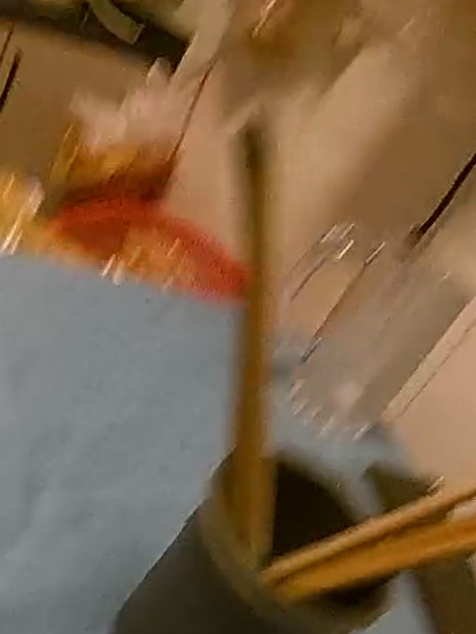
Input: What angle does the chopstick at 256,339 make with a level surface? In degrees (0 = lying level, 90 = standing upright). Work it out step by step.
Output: Ends: upper 254,118; lower 242,561
Axis, lower to upper (right, down, forward): [0.03, -0.95, -0.30]
Up: [0.50, -0.77, -0.39]
Result: 60 degrees
